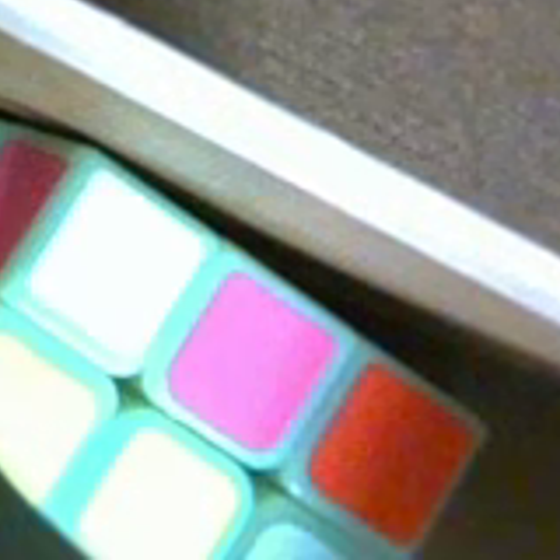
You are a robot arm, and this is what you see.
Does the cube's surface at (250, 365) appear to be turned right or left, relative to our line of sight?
Right.
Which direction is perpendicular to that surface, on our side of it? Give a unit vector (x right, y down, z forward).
x=0.61, y=0.16, z=-0.77
